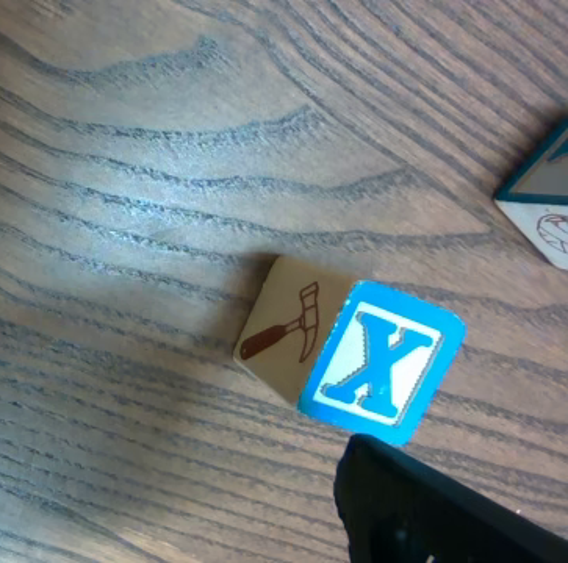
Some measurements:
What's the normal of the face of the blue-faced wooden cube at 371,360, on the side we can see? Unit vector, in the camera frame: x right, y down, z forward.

[0.49, 0.20, -0.85]

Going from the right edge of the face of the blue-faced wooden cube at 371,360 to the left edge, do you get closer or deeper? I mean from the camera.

closer

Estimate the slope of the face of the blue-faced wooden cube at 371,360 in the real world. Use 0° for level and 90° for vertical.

1 degree

